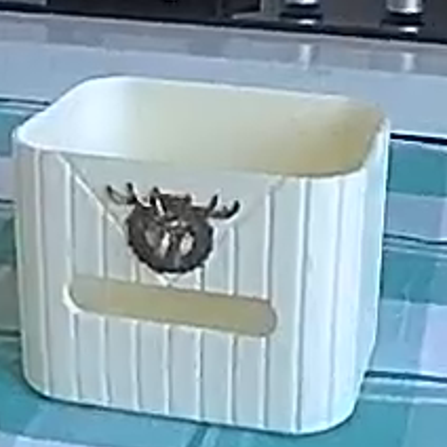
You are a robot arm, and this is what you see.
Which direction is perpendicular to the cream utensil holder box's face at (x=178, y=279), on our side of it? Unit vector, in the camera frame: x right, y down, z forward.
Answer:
x=-0.24, y=0.38, z=-0.89
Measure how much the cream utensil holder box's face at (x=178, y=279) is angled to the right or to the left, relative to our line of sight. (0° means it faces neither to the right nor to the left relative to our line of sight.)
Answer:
to the left by 18 degrees
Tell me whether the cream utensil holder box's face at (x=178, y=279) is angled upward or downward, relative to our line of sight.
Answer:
downward
